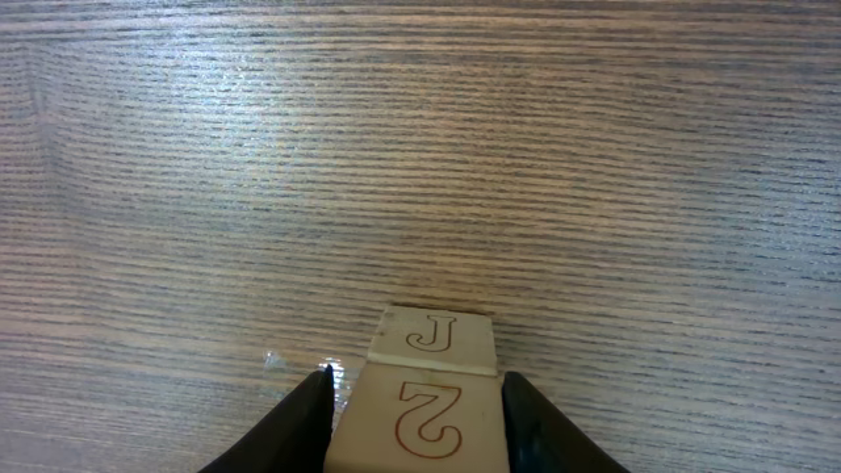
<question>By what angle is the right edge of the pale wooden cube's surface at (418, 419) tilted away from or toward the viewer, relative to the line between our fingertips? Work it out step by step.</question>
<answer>Normal (right, down, forward): x=0.07, y=-0.96, z=-0.28
Line between the fingertips: x=1.00, y=0.01, z=0.00
Result: Away from the viewer by 4 degrees.</answer>
